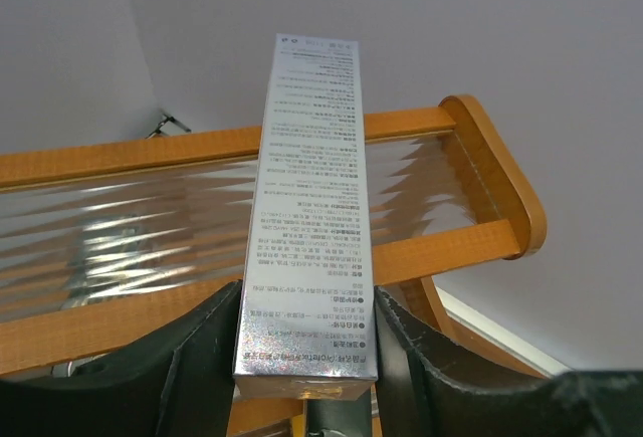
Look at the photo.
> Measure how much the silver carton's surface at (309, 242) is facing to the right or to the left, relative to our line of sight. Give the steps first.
Normal (right, down, forward): [0.10, -0.51, -0.85]
Result: 4° to the right
